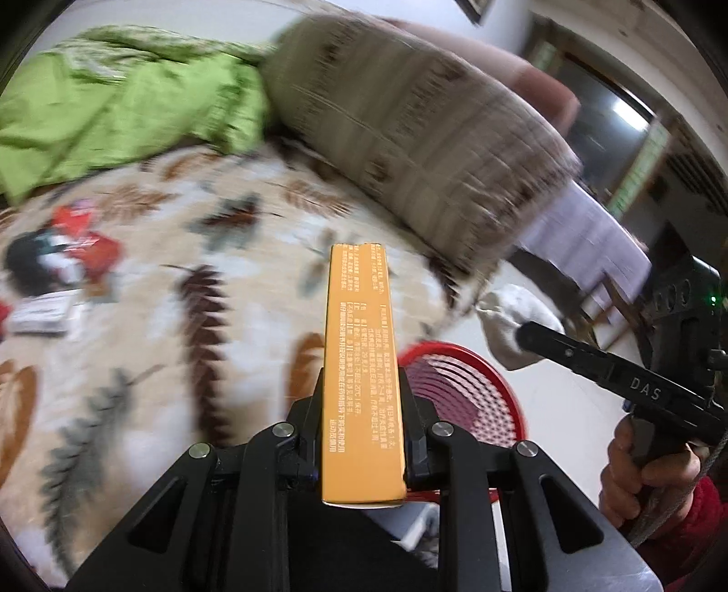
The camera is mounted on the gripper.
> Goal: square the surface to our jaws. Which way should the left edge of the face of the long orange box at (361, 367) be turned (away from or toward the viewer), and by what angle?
0 deg
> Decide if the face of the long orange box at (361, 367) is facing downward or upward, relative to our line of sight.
up
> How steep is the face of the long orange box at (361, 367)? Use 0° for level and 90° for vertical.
21 deg
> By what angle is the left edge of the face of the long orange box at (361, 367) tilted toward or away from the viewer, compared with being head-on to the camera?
0 deg
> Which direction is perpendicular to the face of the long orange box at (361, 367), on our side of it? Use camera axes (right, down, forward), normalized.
(0.02, -0.61, -0.79)
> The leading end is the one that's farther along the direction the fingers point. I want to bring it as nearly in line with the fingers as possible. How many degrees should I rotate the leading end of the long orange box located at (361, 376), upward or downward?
turn it 39 deg down
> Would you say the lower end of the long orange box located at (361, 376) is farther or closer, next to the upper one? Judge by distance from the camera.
closer
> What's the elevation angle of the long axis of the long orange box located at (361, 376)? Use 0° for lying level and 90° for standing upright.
8 deg
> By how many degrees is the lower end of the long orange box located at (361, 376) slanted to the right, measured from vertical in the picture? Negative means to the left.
-1
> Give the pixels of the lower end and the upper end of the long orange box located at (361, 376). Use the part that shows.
(359, 506) and (363, 243)
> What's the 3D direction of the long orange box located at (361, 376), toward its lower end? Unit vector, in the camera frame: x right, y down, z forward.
(-0.01, 0.79, -0.61)
